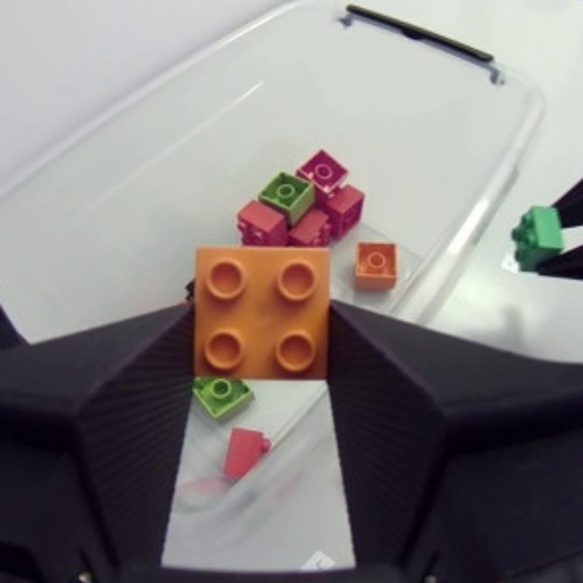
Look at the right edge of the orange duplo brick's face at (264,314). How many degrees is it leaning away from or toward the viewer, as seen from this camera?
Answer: Away from the viewer by 1 deg.
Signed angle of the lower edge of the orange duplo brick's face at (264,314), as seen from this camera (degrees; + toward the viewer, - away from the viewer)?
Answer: -4
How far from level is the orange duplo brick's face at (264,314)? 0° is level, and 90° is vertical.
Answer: 31 deg.
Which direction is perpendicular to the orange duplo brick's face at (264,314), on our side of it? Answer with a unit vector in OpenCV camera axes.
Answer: x=0.07, y=0.03, z=-1.00
